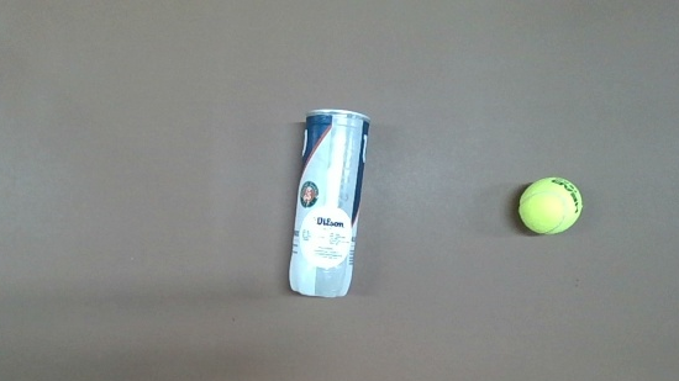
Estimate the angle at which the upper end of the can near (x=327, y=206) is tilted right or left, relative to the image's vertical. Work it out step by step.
Ends: upper (x=339, y=110); lower (x=316, y=296)
Result: Right by 7°.
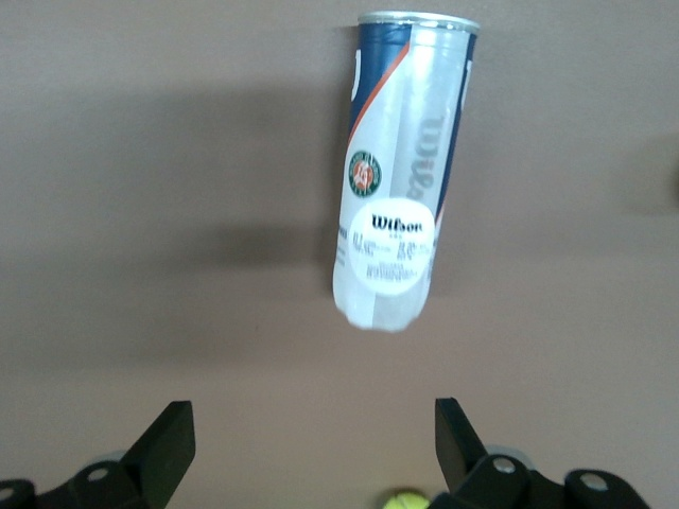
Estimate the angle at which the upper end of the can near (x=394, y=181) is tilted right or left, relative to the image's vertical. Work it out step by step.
Ends: upper (x=414, y=12); lower (x=377, y=330)
Result: Right by 7°.
